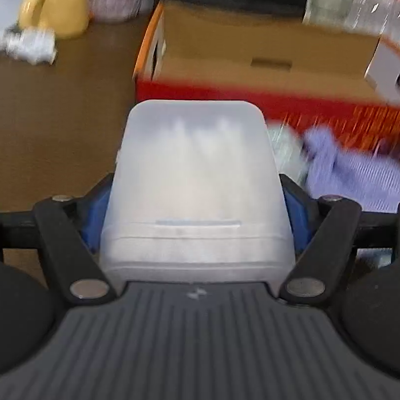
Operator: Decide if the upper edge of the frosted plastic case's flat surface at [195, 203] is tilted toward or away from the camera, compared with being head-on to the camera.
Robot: away from the camera
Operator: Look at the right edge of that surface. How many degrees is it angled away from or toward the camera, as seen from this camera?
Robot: 2 deg away from the camera
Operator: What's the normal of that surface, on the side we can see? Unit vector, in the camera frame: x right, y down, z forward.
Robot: x=0.04, y=-0.65, z=-0.76
